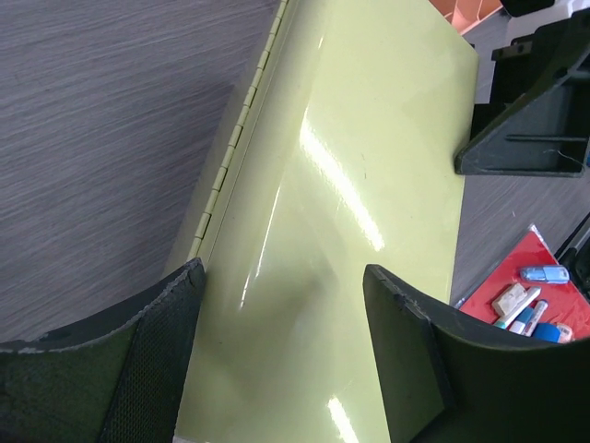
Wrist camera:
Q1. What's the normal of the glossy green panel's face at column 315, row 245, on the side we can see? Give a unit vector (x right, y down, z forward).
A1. x=0.53, y=-0.09, z=-0.84

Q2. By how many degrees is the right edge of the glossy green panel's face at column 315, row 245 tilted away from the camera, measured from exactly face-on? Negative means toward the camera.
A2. 35

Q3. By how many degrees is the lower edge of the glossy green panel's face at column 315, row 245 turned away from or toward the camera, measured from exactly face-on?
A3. toward by 2 degrees

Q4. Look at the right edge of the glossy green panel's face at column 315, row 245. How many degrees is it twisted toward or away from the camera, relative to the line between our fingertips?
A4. away by 32 degrees

